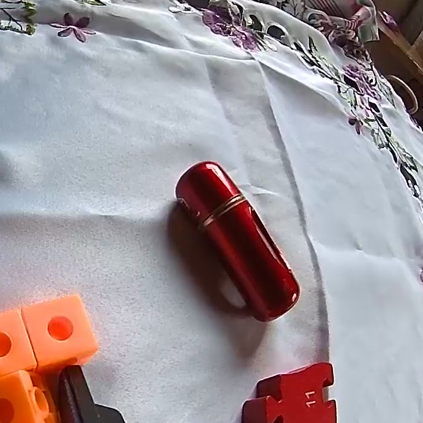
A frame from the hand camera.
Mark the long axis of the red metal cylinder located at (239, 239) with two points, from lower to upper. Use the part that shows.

(284, 312) and (188, 169)

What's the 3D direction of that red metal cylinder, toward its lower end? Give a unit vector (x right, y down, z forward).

x=0.59, y=0.79, z=-0.14

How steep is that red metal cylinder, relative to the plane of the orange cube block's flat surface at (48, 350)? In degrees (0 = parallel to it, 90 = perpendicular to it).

0 degrees

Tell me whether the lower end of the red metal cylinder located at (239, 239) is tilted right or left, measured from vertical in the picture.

Right

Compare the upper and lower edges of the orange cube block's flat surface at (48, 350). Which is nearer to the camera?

Lower

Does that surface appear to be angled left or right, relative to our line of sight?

Right

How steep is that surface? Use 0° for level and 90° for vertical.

2 degrees

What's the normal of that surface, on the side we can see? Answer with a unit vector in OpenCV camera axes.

x=0.52, y=-0.52, z=-0.68

